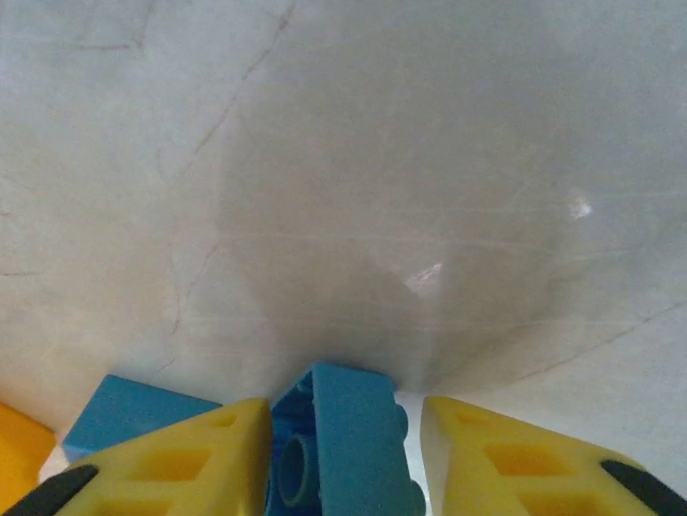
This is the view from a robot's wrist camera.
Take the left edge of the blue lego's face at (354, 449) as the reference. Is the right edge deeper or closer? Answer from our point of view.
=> Deeper
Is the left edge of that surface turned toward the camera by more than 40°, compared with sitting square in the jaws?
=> No
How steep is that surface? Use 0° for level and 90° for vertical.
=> 85°
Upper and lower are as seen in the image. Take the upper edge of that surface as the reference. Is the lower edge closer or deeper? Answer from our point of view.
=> Closer
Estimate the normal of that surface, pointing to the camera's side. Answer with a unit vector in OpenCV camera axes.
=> [0.36, -0.74, -0.57]
